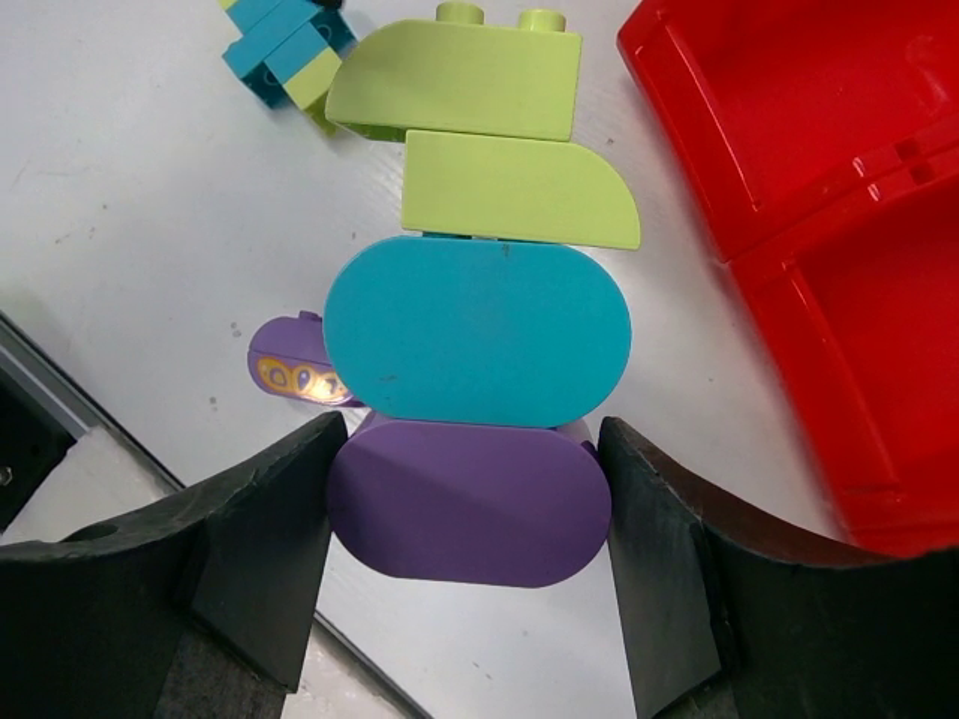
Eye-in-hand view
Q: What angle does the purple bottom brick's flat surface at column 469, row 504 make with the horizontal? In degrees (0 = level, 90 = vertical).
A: 21 degrees
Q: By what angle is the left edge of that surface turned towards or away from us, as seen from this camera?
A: away from us by 4 degrees
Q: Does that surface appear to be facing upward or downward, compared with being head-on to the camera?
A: downward
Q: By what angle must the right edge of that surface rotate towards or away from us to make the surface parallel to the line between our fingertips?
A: turn it away from us by 1 degree
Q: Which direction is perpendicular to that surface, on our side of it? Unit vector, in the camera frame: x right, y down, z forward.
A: x=-0.05, y=0.24, z=-0.97
